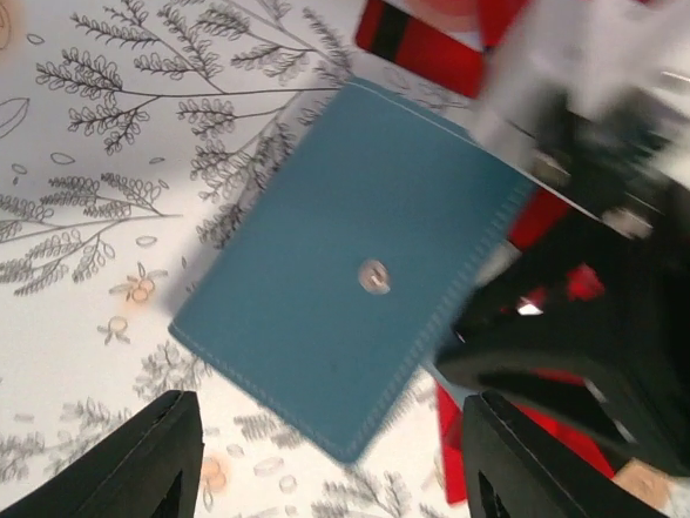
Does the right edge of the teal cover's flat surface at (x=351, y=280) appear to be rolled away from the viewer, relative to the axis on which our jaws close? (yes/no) no
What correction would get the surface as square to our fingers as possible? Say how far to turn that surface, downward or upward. turn it 36 deg downward
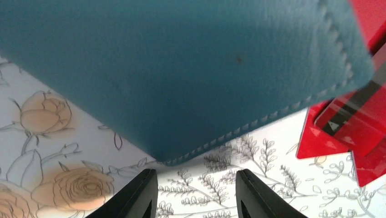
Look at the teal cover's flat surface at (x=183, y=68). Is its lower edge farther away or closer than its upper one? farther away
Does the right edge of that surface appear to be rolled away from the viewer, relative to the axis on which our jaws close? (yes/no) yes
